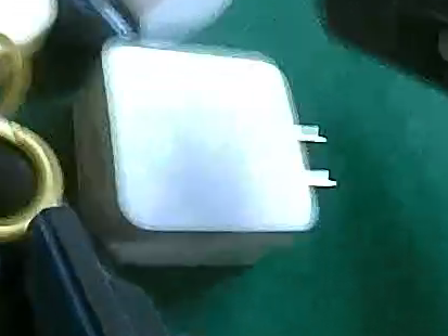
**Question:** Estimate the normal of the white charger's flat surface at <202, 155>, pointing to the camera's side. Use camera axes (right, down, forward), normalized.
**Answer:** (0.49, -0.44, -0.75)

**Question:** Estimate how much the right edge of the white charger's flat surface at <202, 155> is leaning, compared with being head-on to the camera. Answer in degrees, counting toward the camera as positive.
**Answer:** -31

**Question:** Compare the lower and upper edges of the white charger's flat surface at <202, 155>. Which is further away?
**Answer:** Upper

